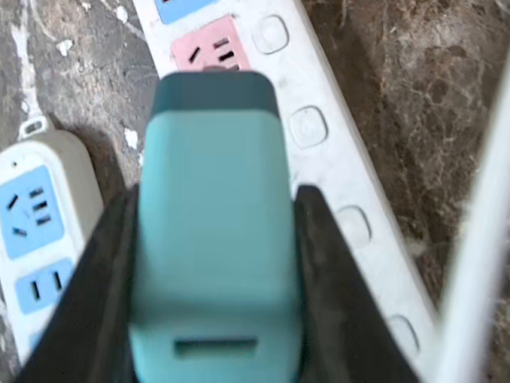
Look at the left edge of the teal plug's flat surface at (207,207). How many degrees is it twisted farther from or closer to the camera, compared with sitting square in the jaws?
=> 0 degrees
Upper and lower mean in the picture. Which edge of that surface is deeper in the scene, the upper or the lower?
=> the upper edge
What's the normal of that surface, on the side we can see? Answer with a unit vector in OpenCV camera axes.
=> (0.05, -0.52, -0.85)
